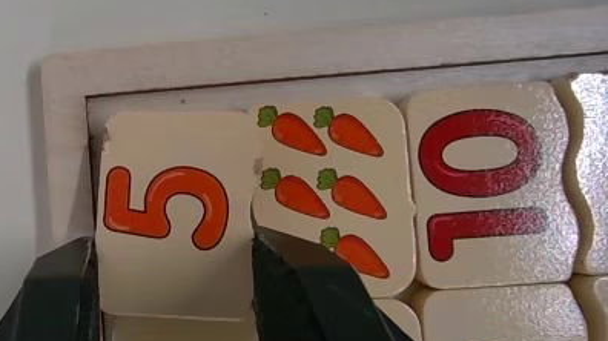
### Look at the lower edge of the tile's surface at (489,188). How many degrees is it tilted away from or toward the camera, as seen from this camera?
3 degrees toward

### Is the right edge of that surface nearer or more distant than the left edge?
more distant

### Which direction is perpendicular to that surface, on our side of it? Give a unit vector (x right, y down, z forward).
(0.24, -0.07, -0.97)

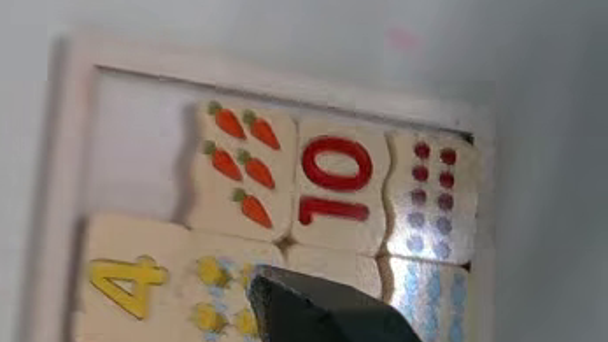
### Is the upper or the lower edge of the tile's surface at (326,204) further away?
upper

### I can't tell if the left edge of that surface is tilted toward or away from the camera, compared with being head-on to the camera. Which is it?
toward

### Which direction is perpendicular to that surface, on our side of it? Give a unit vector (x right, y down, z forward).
(0.49, -0.20, -0.85)

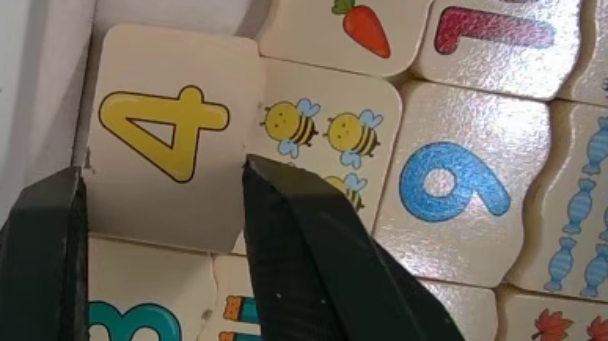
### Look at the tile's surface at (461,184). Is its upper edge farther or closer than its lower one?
closer

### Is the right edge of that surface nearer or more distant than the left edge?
more distant

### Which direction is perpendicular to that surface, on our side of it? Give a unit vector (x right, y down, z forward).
(0.31, 0.25, -0.92)

